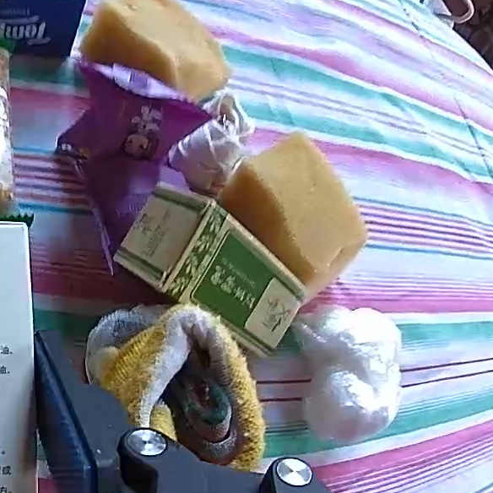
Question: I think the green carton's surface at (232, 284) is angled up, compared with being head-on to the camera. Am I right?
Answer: No.

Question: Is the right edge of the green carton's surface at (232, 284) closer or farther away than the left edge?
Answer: Farther away.

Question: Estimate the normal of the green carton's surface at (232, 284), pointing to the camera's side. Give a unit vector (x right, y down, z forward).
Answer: x=0.69, y=0.28, z=-0.67

